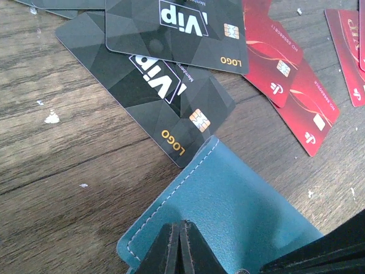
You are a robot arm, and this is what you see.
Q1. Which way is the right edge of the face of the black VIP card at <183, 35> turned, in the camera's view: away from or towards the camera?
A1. away from the camera

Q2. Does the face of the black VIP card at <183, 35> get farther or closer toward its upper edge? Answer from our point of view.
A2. farther

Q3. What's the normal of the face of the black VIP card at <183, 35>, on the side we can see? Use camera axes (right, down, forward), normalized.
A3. (0.43, -0.19, -0.88)

